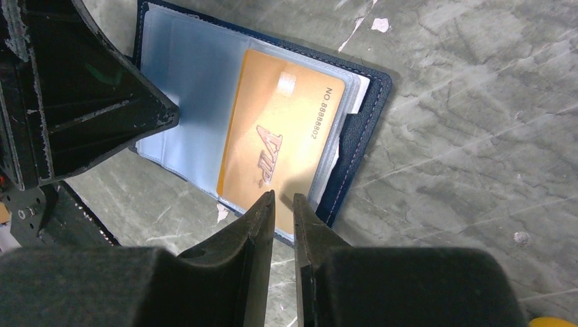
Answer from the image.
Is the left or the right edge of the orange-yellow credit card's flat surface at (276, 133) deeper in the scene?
Left.

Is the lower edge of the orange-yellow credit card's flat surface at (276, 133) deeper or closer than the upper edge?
Deeper.

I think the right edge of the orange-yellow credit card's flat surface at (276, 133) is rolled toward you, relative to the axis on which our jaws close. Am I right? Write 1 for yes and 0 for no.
1

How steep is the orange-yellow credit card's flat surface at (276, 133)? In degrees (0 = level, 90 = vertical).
2°.

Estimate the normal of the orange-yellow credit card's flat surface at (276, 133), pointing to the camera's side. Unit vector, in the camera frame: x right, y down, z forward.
[-0.44, 0.22, -0.87]

